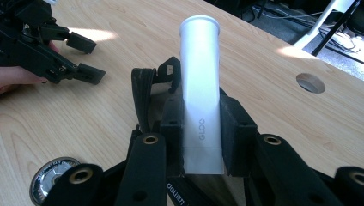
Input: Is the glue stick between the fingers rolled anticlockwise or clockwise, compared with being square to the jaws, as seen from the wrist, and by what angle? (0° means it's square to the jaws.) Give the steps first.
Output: Ends: upper (197,15); lower (204,173)
Axis, lower to upper (right, down, forward): (-0.01, -0.96, 0.28)
Fingers: (-0.01, -0.31, 0.95)
Result: 1° anticlockwise
